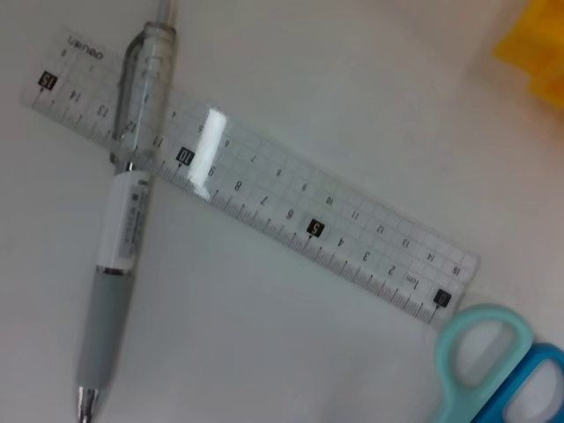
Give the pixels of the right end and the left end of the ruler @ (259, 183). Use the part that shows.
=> (461, 299) and (40, 57)
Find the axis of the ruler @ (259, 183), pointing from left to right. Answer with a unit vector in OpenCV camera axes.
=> [0.87, 0.50, -0.03]
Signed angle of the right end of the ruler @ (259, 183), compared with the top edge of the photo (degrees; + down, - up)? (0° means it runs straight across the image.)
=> 30
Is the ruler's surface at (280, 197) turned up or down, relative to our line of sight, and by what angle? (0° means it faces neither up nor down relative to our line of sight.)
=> up by 3°
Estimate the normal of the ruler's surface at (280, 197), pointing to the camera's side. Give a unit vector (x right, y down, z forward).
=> [-0.02, -0.03, -1.00]
